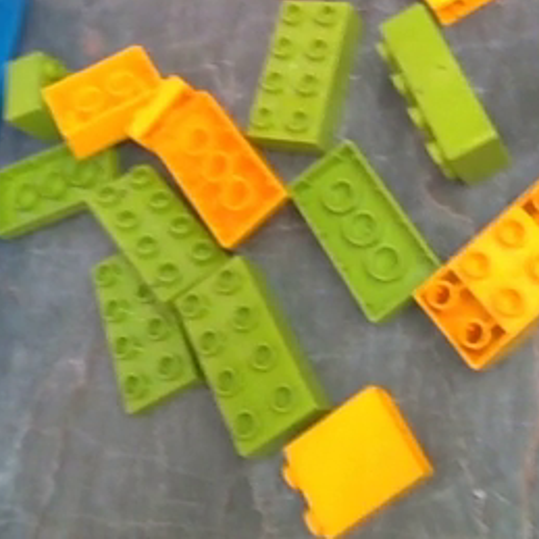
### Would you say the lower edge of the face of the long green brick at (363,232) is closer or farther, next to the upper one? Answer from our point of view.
Closer

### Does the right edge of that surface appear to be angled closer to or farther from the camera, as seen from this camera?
Closer

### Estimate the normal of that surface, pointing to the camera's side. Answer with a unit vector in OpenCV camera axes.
(-0.39, -0.23, -0.89)

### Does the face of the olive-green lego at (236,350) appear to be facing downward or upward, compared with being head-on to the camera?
Up

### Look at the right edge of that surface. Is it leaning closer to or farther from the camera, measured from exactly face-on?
Closer

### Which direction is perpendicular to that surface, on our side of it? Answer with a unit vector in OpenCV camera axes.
(-0.39, -0.24, -0.89)

